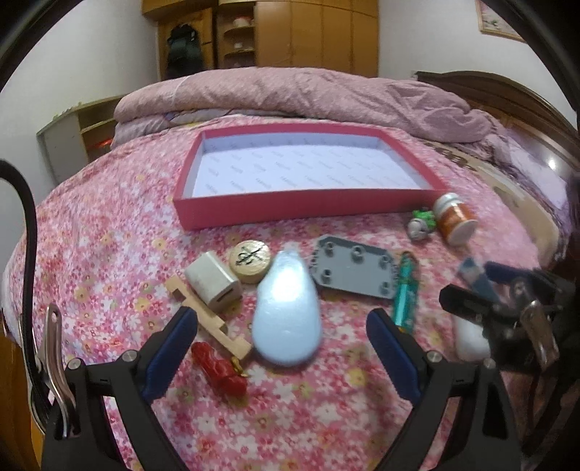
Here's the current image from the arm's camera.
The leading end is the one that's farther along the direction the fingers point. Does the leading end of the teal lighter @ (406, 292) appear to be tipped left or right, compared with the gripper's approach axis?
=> right
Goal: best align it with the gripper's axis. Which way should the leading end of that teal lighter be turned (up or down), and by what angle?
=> turn it 35° down
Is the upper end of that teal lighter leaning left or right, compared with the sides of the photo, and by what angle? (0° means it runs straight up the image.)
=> 5° right
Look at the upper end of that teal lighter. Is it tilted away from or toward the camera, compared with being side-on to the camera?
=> away
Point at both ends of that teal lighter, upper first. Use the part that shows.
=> (408, 251) and (402, 333)
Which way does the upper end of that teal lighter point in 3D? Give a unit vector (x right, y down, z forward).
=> x=0.36, y=-0.68, z=0.64
